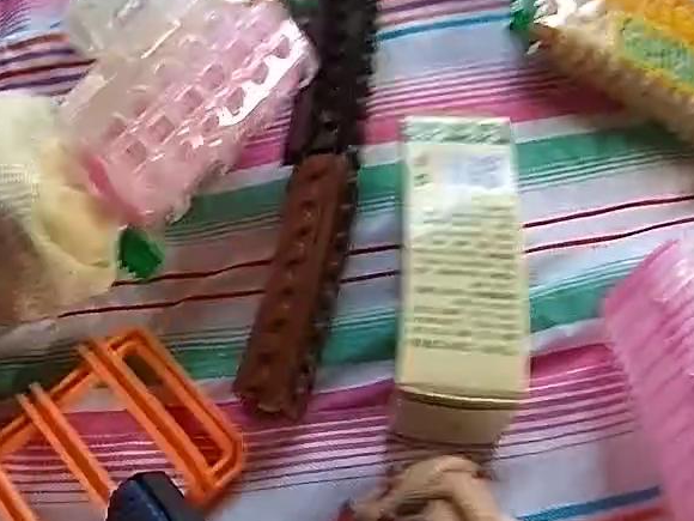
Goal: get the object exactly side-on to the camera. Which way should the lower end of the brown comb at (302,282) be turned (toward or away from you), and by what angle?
turn it away from me by 20°
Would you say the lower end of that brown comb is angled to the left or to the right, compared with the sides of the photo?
left
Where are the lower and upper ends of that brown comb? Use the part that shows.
(266,414) and (328,148)
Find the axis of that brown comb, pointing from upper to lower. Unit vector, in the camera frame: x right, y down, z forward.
[-0.20, 0.91, -0.37]
